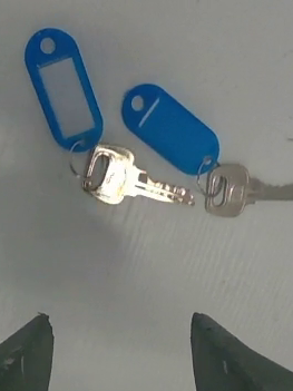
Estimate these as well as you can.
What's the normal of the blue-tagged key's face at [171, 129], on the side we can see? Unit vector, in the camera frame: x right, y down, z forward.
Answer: x=0.24, y=0.13, z=-0.96
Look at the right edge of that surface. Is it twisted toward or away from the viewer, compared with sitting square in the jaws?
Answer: away from the viewer
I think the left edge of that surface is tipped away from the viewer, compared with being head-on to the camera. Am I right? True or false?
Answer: false
